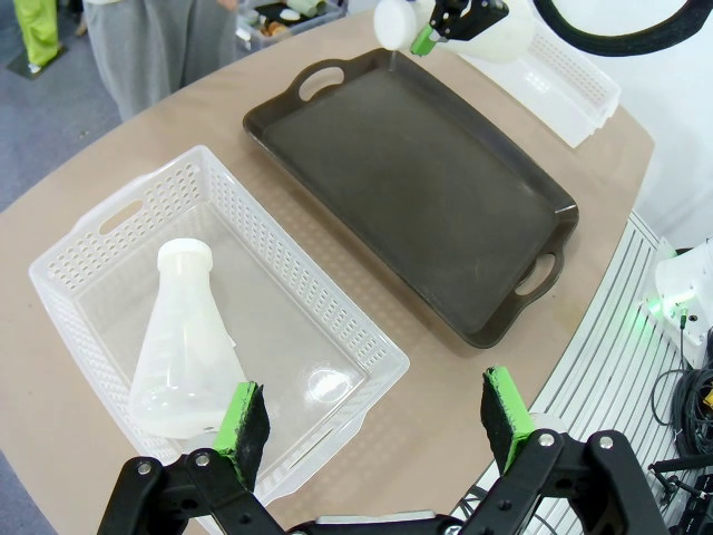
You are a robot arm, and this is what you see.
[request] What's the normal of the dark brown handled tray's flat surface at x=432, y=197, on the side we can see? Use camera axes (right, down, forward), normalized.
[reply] [0.20, -0.39, -0.90]
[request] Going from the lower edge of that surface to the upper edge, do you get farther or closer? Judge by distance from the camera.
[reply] Farther.
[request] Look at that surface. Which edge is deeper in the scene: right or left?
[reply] The right edge.
